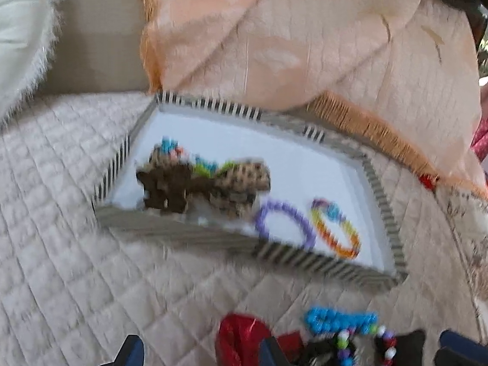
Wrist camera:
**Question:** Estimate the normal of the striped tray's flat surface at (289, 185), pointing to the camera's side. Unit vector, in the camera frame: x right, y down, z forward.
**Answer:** [0.27, -0.71, -0.64]

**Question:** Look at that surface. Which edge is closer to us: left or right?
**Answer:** left

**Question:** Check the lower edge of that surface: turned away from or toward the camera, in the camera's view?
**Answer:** toward

